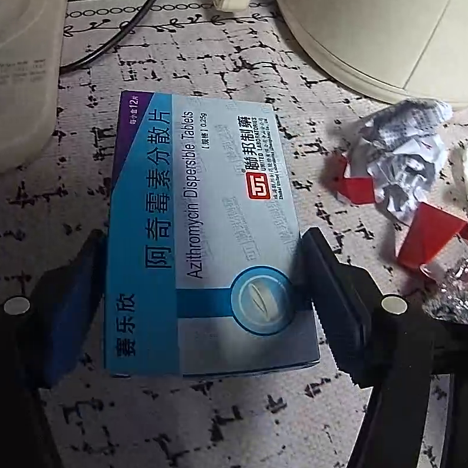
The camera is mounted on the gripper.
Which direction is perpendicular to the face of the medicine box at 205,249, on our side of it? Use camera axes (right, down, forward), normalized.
x=0.27, y=-0.38, z=-0.88
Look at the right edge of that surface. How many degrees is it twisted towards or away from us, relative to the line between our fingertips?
11 deg away from us.
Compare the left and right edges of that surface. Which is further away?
The right edge.
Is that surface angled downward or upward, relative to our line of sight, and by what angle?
20 deg upward.
